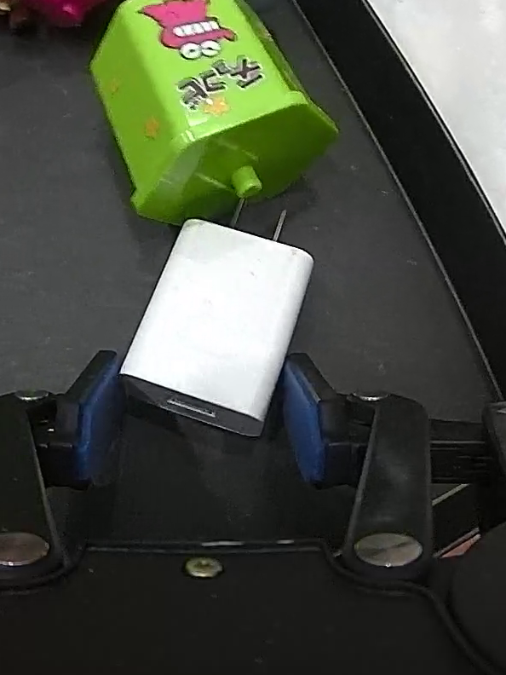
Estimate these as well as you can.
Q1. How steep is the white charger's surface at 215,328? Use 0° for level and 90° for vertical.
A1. 5°

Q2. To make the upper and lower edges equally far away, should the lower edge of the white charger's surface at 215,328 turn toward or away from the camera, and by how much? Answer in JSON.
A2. {"turn": "away", "degrees": 16}

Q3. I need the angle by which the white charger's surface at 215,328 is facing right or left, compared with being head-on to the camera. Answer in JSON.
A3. {"direction": "none", "degrees": 0}

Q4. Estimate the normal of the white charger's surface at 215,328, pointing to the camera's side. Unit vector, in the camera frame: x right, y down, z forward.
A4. [0.05, -0.27, -0.96]

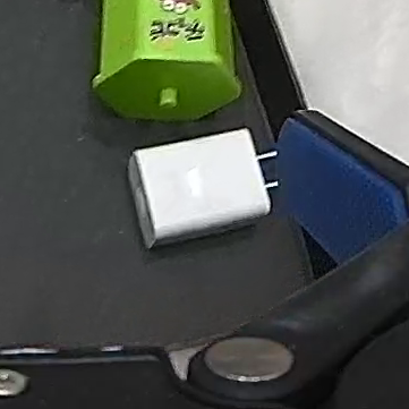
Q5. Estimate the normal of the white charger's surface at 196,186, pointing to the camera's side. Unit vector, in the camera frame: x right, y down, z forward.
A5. [0.23, -0.26, -0.94]

